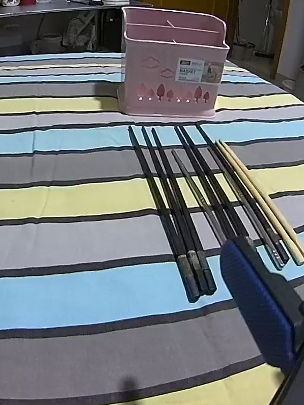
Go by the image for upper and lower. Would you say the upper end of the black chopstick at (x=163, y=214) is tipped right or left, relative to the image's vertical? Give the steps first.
Ends: upper (x=128, y=126); lower (x=196, y=301)
Result: Left.
